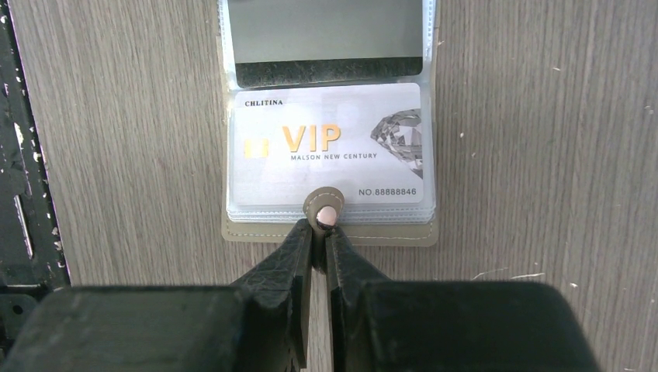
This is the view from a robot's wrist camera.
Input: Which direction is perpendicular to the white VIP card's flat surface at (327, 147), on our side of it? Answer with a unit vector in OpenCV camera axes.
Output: (-0.10, 0.01, -1.00)
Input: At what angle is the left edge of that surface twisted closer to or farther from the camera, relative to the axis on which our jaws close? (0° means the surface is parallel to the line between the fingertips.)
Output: 7 degrees farther from the camera
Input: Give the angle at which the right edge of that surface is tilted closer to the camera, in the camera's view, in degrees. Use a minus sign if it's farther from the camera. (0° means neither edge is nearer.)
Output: 6
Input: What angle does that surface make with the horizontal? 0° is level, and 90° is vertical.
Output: 11 degrees
